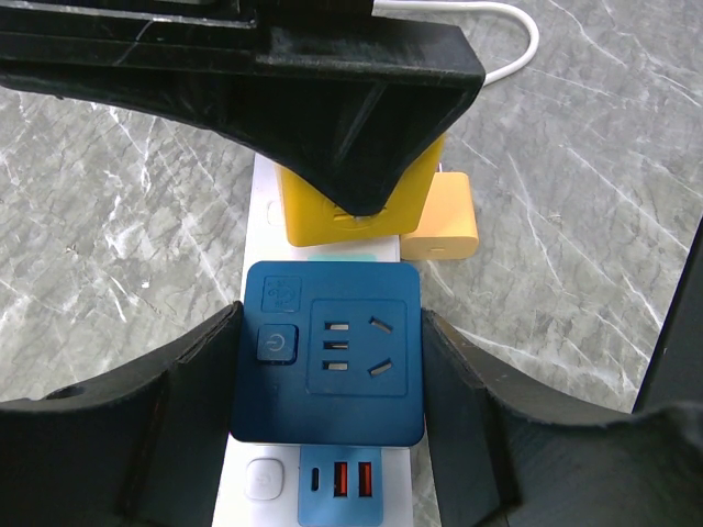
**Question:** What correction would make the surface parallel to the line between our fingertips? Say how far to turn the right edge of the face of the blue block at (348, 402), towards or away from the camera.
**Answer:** turn it 2° away from the camera

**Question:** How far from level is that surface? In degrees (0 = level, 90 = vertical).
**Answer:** 3°

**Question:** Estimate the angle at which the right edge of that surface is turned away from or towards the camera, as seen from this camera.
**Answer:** 2° towards

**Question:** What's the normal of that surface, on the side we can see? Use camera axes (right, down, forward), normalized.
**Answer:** (-0.04, -0.37, -0.93)

